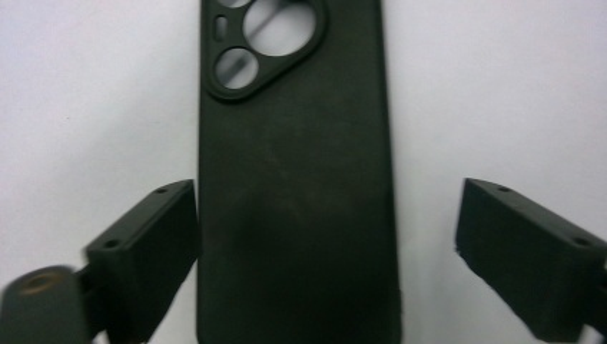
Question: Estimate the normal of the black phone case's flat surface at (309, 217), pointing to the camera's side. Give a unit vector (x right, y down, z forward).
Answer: [-0.15, -0.17, -0.97]

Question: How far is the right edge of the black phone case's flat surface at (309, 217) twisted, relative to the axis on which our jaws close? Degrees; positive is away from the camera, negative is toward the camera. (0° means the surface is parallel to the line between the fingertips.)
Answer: -9

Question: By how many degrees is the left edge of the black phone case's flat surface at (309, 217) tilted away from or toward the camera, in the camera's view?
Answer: Away from the camera by 8°

